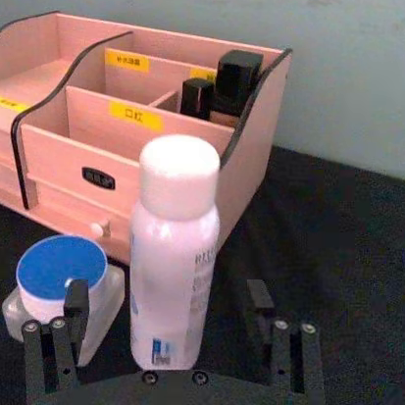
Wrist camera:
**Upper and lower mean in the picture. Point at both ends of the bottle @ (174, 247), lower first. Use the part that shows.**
(161, 371) and (185, 135)

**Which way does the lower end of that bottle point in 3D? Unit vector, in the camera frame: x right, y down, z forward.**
x=-0.12, y=0.84, z=0.54

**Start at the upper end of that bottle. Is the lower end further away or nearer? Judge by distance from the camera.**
further away

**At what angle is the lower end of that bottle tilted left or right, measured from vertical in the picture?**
6 degrees left

